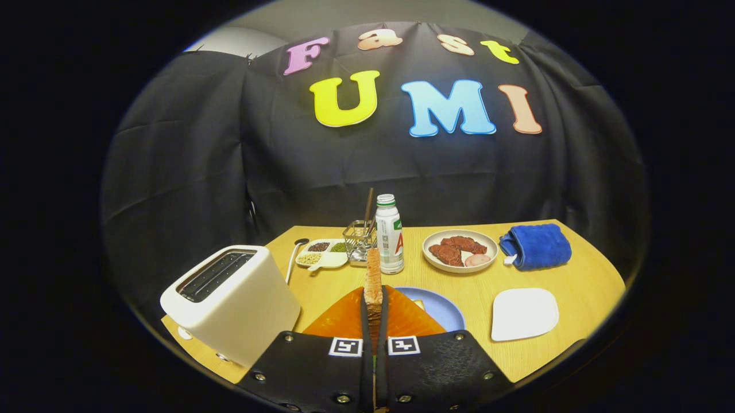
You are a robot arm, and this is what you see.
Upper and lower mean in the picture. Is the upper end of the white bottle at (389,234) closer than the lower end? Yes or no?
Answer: yes
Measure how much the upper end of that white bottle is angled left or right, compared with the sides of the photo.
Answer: left by 7°
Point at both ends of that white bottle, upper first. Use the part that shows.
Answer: (384,194) and (394,273)
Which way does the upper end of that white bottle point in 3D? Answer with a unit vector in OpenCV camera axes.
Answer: [-0.13, -0.98, -0.14]
